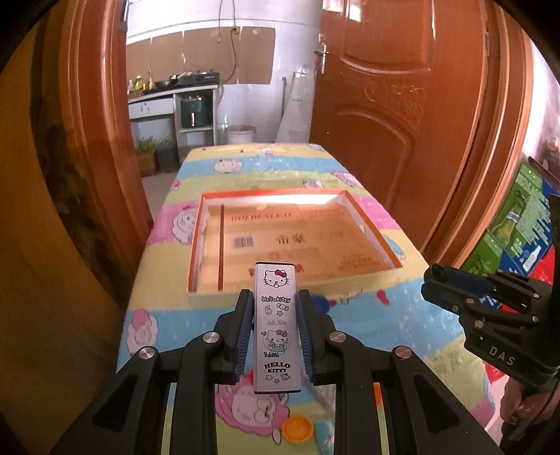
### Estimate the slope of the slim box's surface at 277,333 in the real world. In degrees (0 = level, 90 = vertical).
16°

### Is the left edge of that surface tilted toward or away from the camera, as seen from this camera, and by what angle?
8° toward the camera

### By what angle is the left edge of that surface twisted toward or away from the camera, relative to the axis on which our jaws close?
7° toward the camera

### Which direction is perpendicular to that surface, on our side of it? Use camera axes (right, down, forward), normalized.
x=0.15, y=-0.57, z=-0.80

